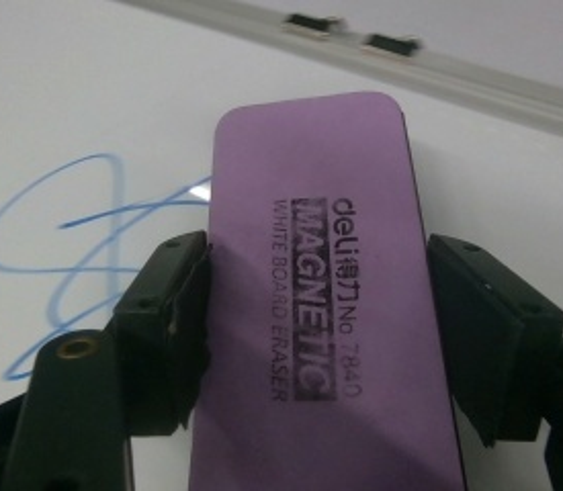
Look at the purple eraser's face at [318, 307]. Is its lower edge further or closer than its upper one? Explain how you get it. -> Normal (right, down, forward): x=-0.11, y=-0.37, z=-0.92
Result: closer
